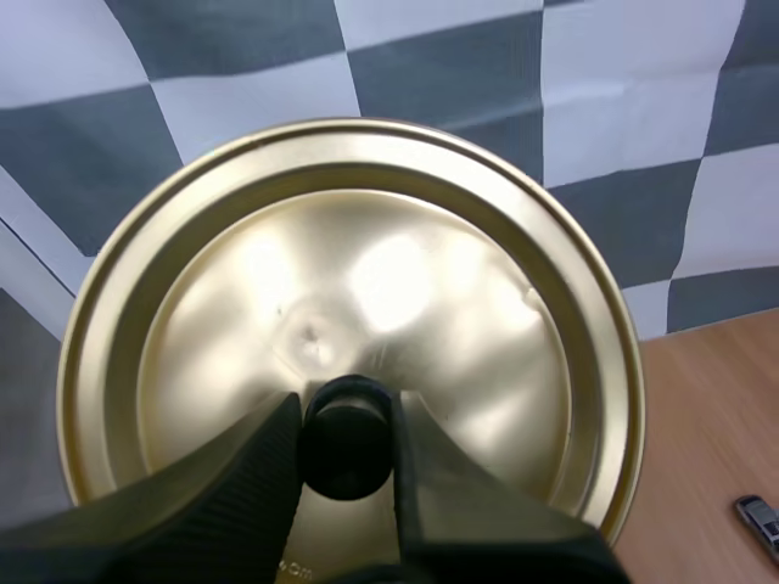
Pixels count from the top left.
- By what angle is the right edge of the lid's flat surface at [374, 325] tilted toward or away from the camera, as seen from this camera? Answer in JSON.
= {"direction": "toward", "degrees": 4}
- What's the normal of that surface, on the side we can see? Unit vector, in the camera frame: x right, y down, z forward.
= [-0.04, -0.06, -1.00]
